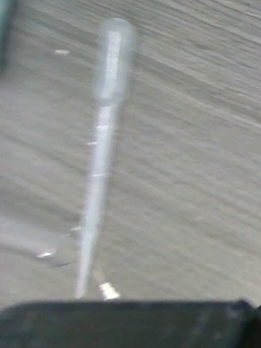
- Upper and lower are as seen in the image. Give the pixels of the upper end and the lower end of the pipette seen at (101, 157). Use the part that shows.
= (121, 19) and (80, 297)
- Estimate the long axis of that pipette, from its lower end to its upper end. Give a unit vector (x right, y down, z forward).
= x=0.13, y=-0.91, z=-0.40
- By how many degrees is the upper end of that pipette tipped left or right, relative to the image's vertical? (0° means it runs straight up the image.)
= 8° right.
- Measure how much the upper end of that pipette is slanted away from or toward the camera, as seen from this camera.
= 24° toward the camera.
